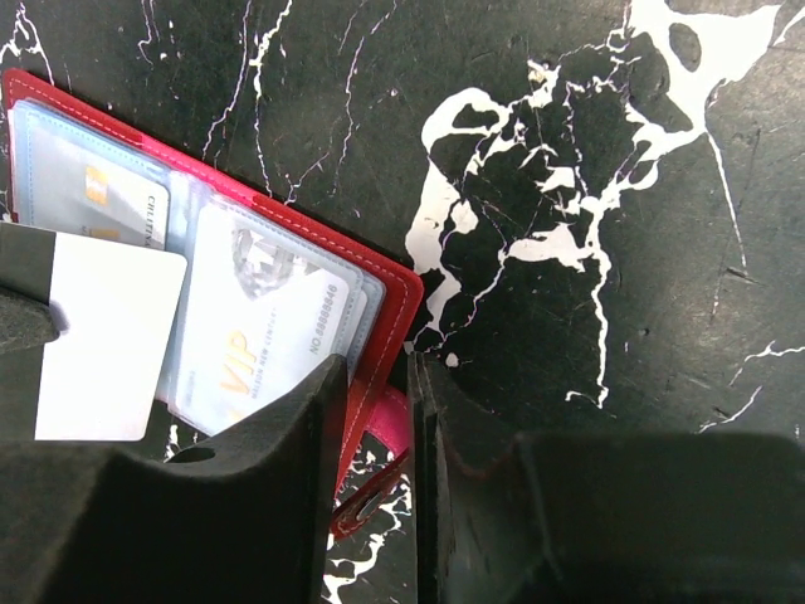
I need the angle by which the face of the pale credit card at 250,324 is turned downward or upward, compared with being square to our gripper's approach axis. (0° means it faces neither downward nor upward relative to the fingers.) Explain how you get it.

Normal (right, down, forward): x=-0.39, y=0.35, z=-0.85
Fingers: x=-0.02, y=-0.76, z=0.64
Result: Upward by 27°

